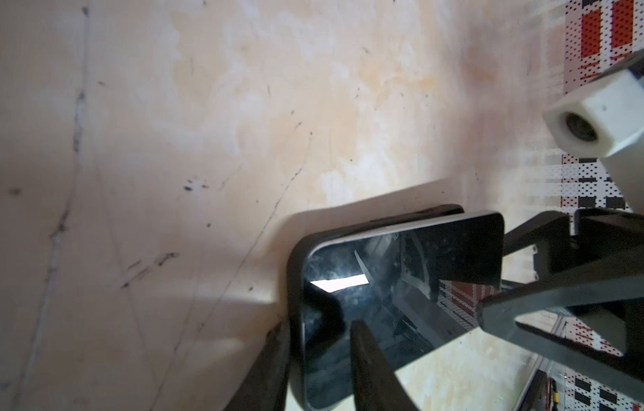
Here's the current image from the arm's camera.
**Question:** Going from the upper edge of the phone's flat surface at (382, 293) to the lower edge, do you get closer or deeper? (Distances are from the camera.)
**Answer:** deeper

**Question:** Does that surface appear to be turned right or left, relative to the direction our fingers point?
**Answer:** right

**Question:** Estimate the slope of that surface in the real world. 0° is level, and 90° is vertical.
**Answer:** 8°

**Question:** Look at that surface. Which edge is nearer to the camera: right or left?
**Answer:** left

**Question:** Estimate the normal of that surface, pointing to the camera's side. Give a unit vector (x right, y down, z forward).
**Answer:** x=0.48, y=0.11, z=-0.87

